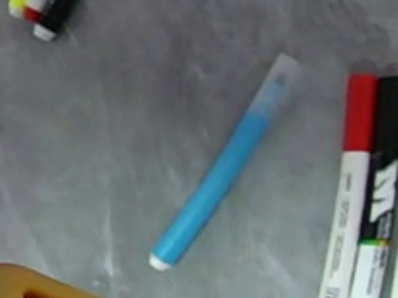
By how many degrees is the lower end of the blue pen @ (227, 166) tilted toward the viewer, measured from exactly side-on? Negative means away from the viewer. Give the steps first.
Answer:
Ends: lower (156, 269); upper (291, 57)
Axis, upper to lower (right, down, forward): (-0.53, 0.84, 0.10)
Result: -6
